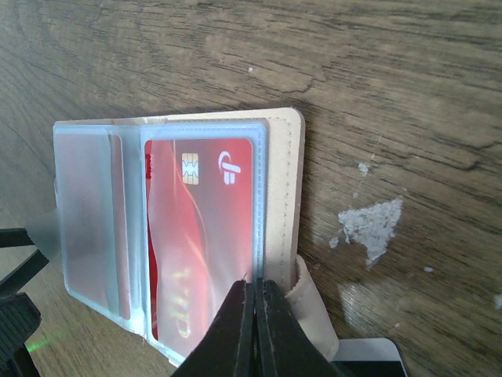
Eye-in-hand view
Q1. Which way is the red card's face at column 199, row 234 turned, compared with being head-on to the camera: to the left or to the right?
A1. left

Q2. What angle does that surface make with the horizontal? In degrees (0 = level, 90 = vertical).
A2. 2°

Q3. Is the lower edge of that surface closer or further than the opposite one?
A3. further

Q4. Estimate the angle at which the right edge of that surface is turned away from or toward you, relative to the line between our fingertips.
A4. 35° toward

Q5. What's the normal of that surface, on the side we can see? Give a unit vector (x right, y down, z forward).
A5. x=-0.58, y=0.10, z=-0.81

